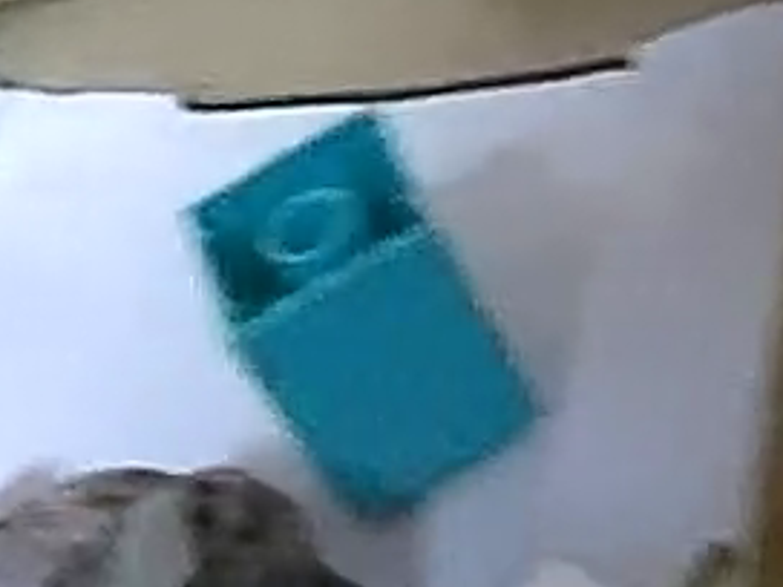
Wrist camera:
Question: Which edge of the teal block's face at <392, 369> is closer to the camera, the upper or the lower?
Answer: Upper.

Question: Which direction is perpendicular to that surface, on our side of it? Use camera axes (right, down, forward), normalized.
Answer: [0.27, 0.54, -0.80]

